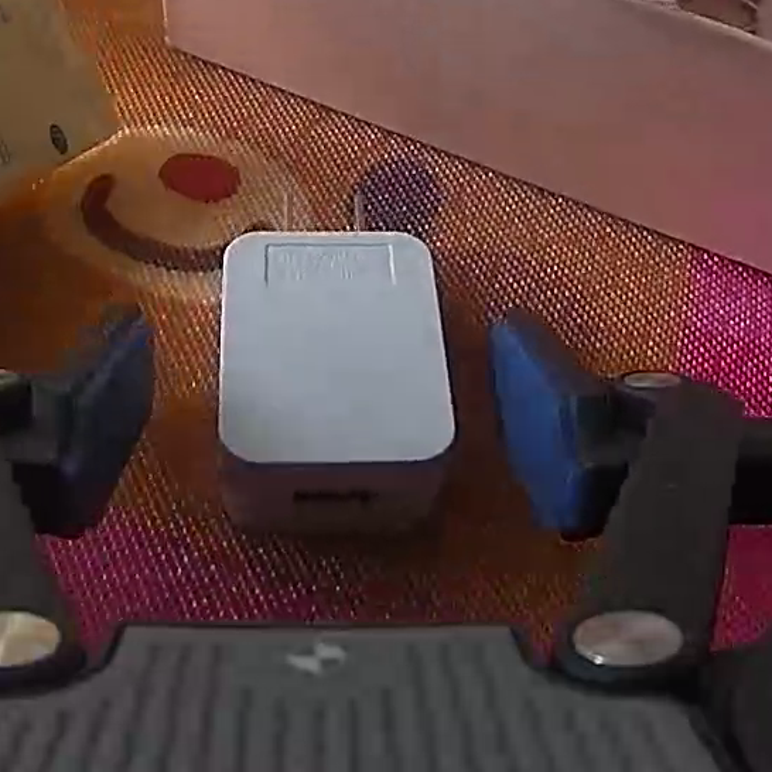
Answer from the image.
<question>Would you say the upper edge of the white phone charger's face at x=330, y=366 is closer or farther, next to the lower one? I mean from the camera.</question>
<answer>Farther</answer>
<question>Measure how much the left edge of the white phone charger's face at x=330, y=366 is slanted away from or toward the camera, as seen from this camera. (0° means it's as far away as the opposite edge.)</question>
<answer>Toward by 1°</answer>
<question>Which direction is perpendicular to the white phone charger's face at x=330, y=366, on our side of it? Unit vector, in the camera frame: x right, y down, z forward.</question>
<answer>x=0.05, y=-0.56, z=-0.83</answer>
